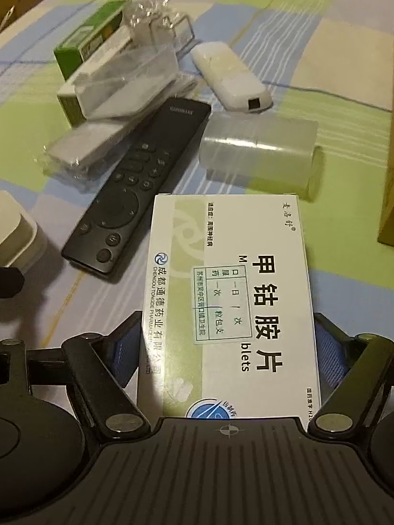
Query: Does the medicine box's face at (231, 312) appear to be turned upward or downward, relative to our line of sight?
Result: Upward
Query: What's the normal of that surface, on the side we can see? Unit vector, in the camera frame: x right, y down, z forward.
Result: (-0.08, -0.45, -0.89)
